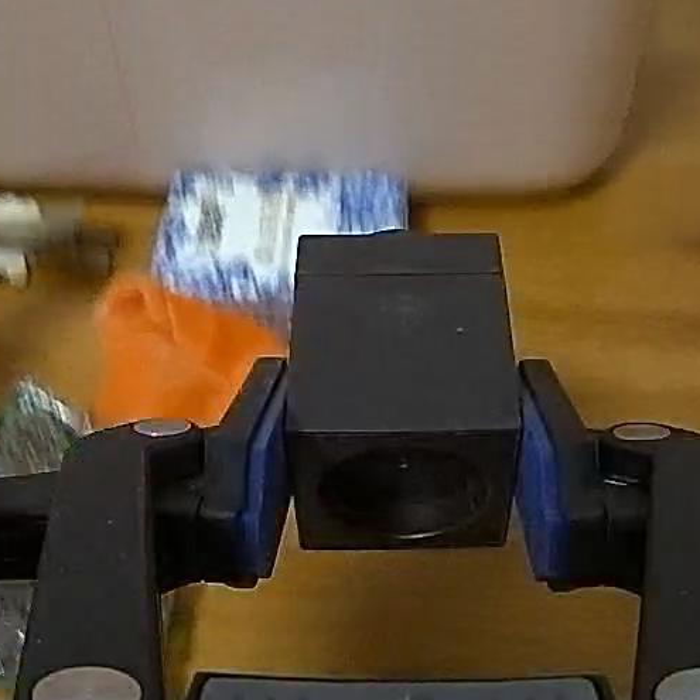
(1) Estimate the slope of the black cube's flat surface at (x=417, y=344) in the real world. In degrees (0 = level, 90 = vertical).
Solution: 2°
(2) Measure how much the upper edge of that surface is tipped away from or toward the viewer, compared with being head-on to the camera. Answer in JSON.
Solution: {"direction": "away", "degrees": 43}
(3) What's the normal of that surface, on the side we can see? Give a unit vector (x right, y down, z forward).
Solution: x=-0.01, y=-0.68, z=-0.74
